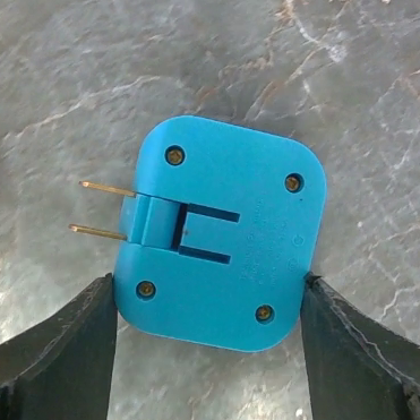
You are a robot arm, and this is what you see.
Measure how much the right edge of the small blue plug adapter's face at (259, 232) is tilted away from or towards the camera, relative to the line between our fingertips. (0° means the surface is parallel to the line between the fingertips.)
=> away by 6°
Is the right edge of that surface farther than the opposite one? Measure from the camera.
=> yes
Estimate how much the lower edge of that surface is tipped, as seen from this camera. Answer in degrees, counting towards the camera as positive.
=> -3
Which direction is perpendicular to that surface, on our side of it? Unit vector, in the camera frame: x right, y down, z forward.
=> [0.09, 0.01, -1.00]
